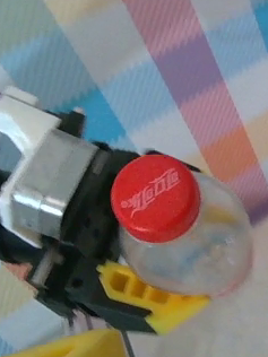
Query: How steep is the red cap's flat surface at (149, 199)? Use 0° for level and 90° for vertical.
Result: 32°.
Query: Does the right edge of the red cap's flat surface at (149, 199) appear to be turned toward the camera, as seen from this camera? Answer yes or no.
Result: Yes.
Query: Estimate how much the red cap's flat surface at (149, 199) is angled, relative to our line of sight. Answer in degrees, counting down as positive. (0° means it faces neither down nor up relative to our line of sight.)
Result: -16
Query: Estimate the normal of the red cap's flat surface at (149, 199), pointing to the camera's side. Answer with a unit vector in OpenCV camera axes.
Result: (-0.53, -0.28, -0.80)
